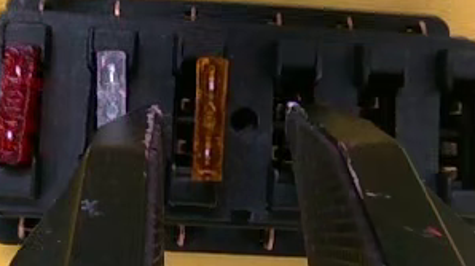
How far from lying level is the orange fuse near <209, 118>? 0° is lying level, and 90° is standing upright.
5°
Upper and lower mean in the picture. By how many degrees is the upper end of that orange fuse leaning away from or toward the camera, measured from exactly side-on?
0°
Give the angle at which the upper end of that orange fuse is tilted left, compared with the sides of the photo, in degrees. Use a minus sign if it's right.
-2
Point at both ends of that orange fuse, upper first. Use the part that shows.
<211, 56> and <208, 181>
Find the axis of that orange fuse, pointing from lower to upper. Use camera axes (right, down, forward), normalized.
(0.03, -1.00, -0.02)
